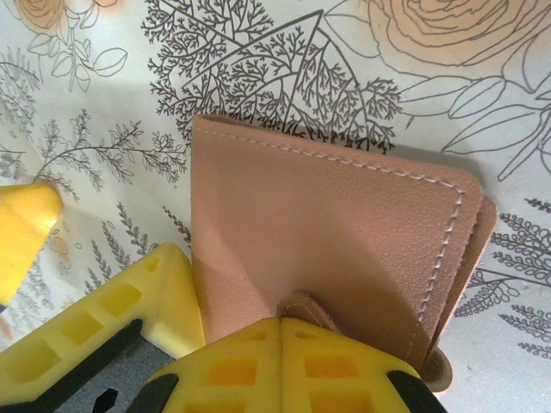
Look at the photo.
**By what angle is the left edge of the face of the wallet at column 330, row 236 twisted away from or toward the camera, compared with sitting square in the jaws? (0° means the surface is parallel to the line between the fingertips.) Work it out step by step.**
Normal (right, down, forward): [-0.53, 0.24, -0.81]
Line between the fingertips: [1.00, -0.02, -0.01]
Result: away by 32°

